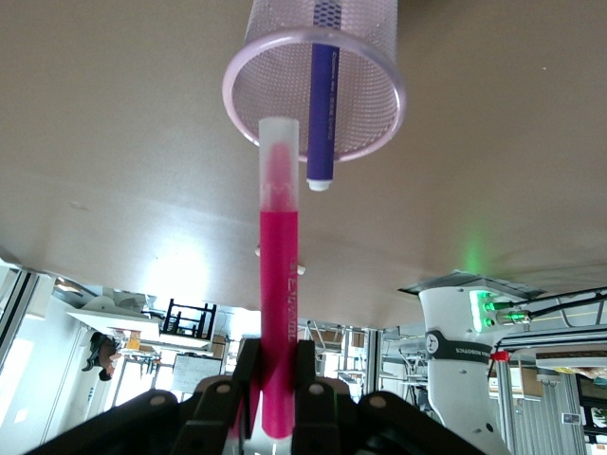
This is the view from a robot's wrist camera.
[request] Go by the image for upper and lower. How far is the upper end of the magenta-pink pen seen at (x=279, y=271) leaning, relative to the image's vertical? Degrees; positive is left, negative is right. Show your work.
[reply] Ends: upper (x=280, y=117); lower (x=278, y=438)
Result: 0
